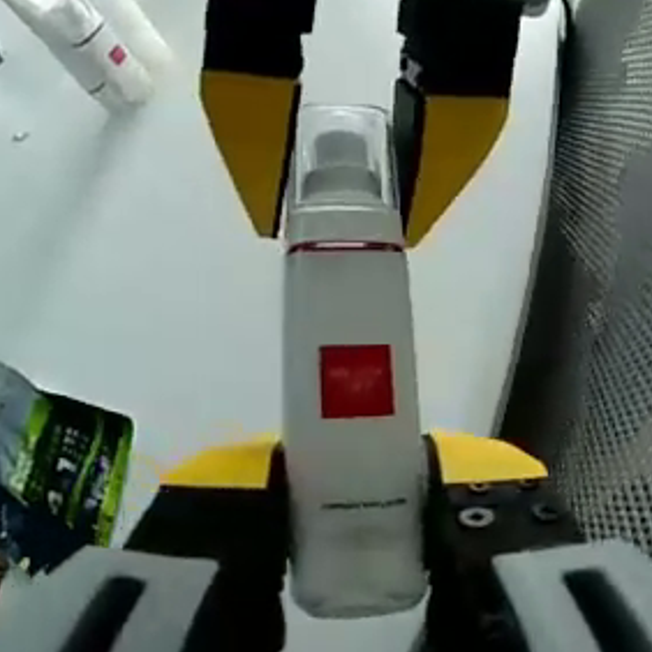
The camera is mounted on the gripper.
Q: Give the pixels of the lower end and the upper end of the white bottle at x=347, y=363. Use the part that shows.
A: x=356, y=615 and x=340, y=106
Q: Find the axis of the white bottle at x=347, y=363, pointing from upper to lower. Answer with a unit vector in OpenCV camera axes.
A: x=0.01, y=0.97, z=-0.24
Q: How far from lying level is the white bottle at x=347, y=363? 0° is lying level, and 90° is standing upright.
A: 10°
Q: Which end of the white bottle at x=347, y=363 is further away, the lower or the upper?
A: upper
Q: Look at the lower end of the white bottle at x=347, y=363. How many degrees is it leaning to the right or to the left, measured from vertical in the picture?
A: right by 2°
